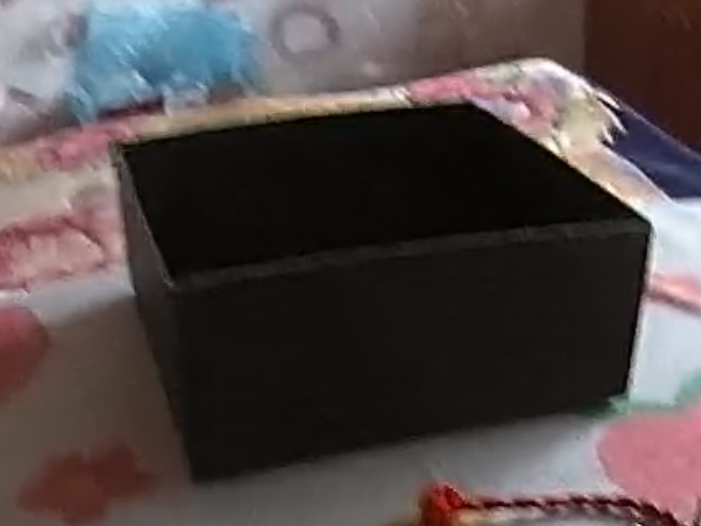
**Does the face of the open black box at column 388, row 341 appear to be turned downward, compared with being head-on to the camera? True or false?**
true

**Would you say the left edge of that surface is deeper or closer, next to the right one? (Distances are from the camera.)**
closer

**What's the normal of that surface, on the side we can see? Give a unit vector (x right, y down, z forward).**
(0.29, 0.39, -0.87)

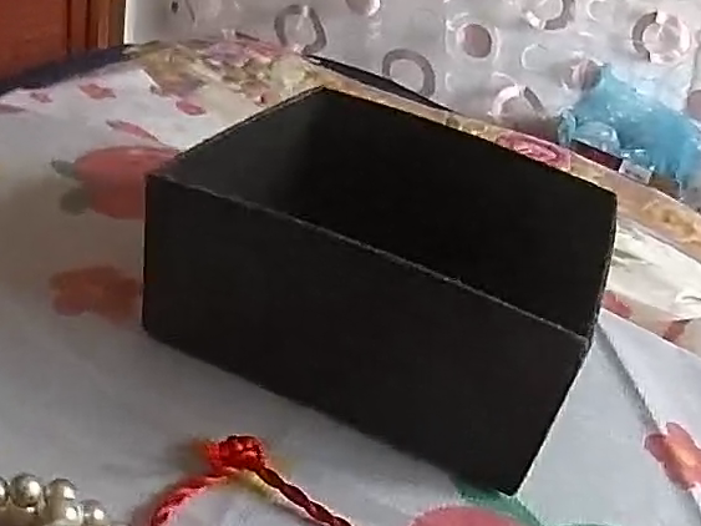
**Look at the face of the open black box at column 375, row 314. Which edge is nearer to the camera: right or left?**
right

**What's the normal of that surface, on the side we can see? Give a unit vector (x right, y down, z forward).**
(-0.36, 0.38, -0.85)

